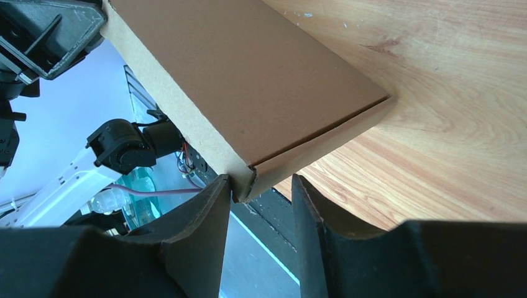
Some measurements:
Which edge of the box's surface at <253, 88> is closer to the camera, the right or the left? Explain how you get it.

Normal (right, down, forward): [0.20, -0.60, -0.77]
Result: Left.

